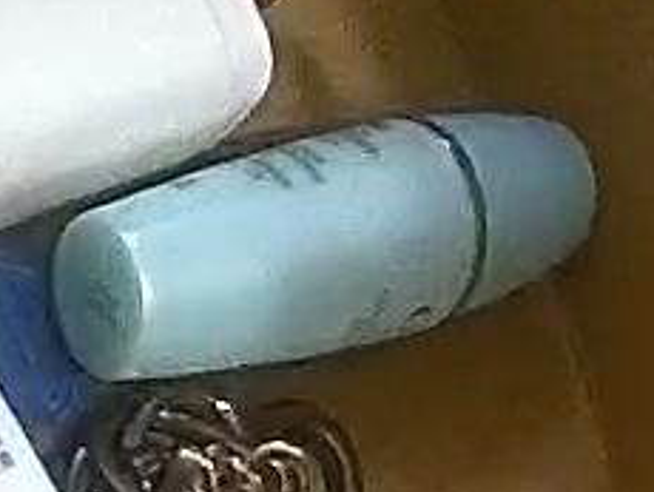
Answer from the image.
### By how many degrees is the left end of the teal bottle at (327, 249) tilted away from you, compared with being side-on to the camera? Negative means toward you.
-40

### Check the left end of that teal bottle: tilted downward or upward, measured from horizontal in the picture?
down

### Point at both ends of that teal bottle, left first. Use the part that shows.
(55, 325) and (592, 165)

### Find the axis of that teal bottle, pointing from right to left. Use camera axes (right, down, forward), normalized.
x=-0.76, y=0.19, z=-0.62

